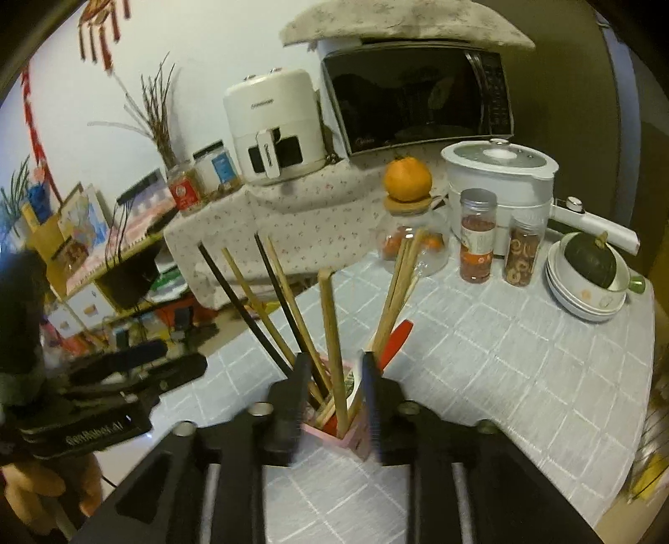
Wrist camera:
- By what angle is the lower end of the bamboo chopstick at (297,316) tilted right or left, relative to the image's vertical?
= Right by 23 degrees.
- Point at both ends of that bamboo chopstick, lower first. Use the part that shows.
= (331,392) and (266,238)
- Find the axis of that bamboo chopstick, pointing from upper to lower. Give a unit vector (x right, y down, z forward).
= x=0.36, y=0.93, z=0.04
